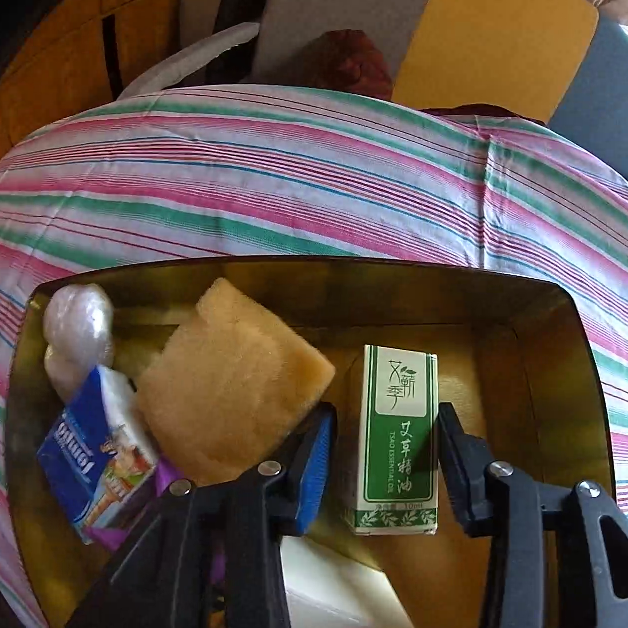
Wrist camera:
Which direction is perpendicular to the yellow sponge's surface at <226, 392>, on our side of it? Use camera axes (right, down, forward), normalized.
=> (0.07, -0.22, -0.97)
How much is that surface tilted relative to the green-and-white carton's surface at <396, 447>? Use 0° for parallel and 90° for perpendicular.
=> 11 deg.
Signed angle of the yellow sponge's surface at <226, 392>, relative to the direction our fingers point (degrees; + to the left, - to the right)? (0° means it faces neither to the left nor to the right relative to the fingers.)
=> -18
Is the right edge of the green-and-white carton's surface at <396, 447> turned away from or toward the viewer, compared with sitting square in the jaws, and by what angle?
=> 13 deg away.
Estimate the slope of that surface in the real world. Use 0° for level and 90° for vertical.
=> 1 deg.
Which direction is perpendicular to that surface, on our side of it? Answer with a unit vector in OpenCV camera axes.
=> (0.03, -0.39, -0.92)
